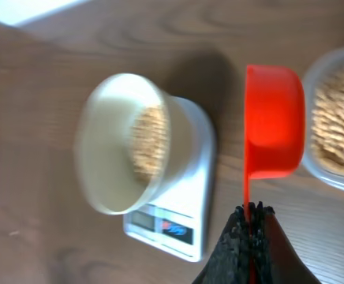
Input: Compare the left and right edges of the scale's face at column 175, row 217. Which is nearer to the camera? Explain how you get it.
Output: Normal (right, down, forward): x=-0.72, y=-0.02, z=-0.70
Result: right
